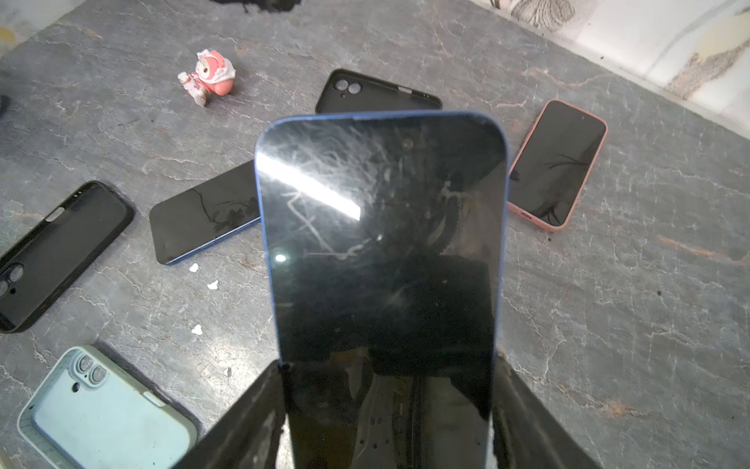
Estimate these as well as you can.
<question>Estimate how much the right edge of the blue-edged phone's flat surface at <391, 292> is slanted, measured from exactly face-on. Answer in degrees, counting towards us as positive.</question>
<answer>0</answer>
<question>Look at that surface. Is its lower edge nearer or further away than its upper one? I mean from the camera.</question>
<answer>Further away</answer>
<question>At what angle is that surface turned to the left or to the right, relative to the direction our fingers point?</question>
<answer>Left by 2°</answer>
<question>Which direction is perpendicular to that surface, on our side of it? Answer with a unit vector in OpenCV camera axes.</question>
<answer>[-0.06, 0.22, -0.97]</answer>
